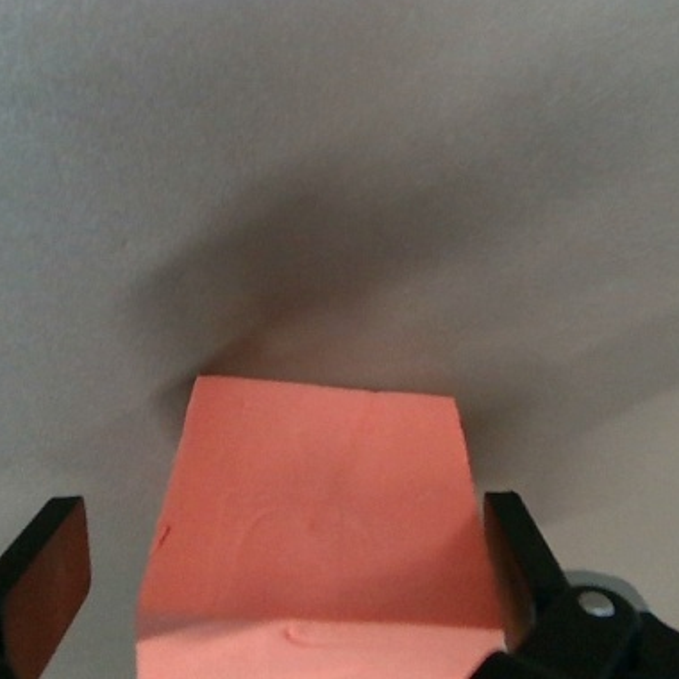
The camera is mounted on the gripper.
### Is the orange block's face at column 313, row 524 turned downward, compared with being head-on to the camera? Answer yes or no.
No

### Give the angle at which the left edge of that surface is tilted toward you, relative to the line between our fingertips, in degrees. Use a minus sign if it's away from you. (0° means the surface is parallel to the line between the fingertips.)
7

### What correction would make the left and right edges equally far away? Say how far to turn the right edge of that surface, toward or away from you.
Turn it toward me by 7 degrees

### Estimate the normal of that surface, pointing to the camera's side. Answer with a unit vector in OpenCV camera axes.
x=0.12, y=-0.77, z=-0.63

